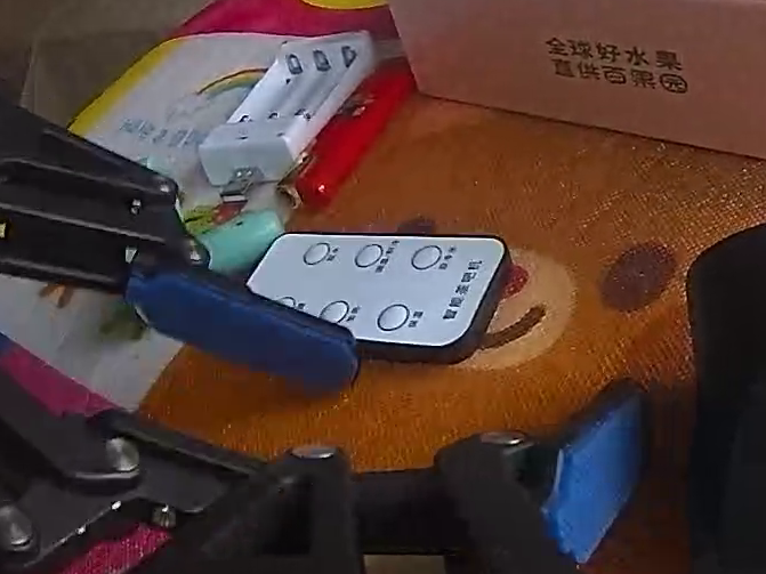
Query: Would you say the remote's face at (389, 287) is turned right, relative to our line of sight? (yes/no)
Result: No.
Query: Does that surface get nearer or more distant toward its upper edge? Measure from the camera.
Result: More distant.
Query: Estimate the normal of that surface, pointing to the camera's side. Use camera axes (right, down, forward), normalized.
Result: (-0.37, -0.72, -0.59)
